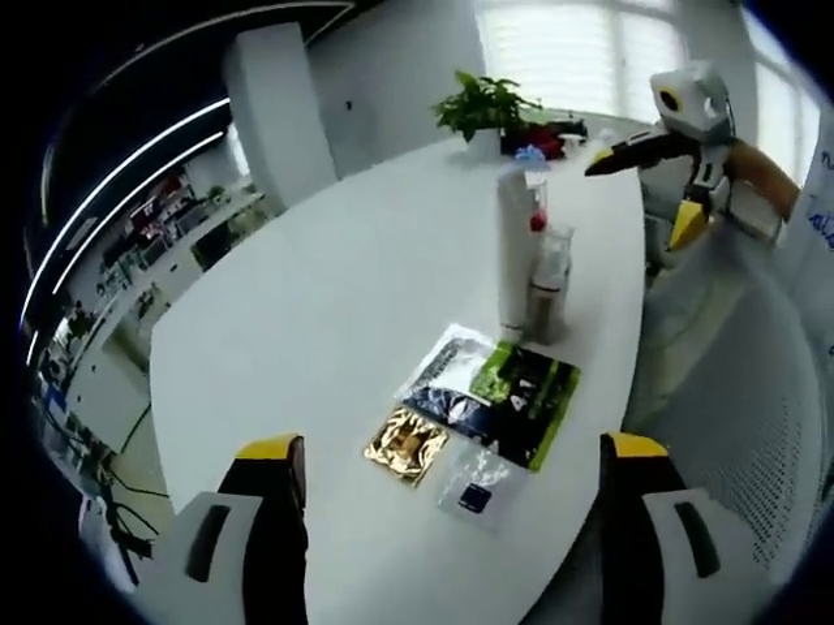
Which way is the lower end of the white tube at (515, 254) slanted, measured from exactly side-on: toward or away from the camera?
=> Away.
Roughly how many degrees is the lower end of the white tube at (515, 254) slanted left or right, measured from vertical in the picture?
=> Left by 1 degree.
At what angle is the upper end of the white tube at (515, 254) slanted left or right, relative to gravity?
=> Right by 1 degree.
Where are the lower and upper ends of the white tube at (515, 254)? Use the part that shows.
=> (511, 340) and (514, 168)
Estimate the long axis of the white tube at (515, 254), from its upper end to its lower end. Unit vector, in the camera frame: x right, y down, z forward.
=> x=0.19, y=0.74, z=0.65
